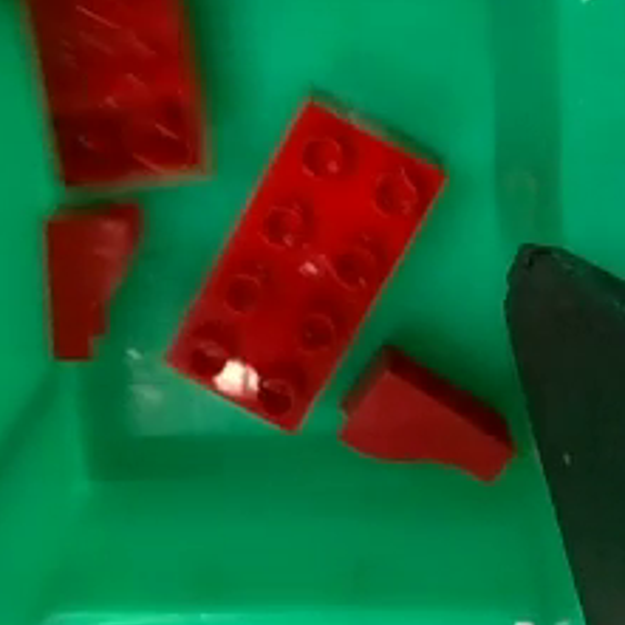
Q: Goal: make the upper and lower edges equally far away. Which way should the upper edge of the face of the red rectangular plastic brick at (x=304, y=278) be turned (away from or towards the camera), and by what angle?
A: turn it away from the camera by 16 degrees
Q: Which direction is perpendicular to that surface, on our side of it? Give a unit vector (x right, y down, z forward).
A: x=-0.03, y=0.30, z=-0.95
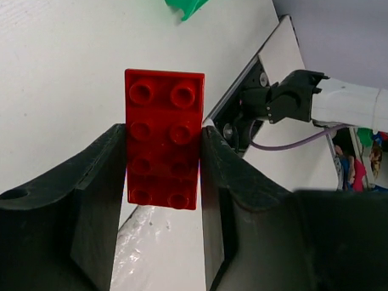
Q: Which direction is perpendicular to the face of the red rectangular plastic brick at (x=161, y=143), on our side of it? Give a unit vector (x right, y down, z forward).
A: x=-0.06, y=0.38, z=-0.92
